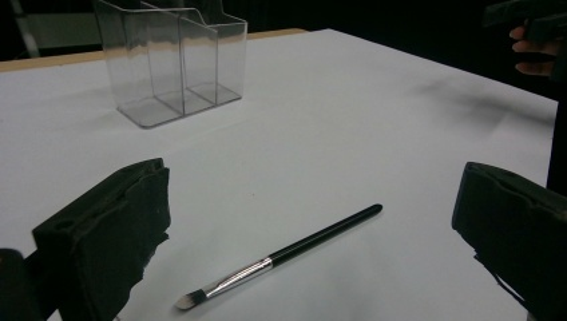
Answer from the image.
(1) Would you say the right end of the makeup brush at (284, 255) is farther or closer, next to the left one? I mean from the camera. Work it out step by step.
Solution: Ends: right (381, 206); left (176, 308)
Axis, left to right (right, down, forward): (0.82, -0.24, 0.51)
Result: Farther
